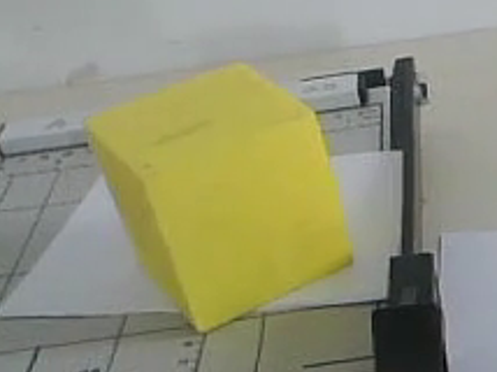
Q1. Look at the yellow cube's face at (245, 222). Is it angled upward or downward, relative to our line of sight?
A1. downward

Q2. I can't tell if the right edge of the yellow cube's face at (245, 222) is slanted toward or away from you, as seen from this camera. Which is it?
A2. away from me

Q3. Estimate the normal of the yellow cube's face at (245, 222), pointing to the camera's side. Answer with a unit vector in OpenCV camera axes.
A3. x=0.38, y=0.38, z=-0.85

